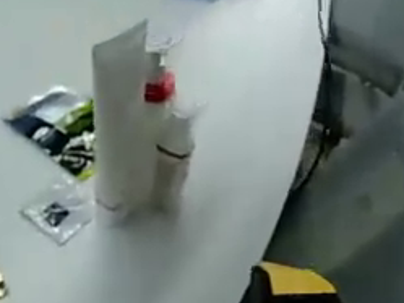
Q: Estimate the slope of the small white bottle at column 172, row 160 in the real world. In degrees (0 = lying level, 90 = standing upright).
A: 87 degrees.
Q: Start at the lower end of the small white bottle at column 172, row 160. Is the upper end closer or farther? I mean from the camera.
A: Closer.
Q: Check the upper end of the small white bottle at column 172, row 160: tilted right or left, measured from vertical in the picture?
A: Right.
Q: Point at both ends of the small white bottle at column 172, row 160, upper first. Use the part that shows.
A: column 179, row 110 and column 164, row 210
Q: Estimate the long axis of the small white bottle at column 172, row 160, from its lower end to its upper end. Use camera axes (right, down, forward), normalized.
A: [0.16, -0.76, -0.63]
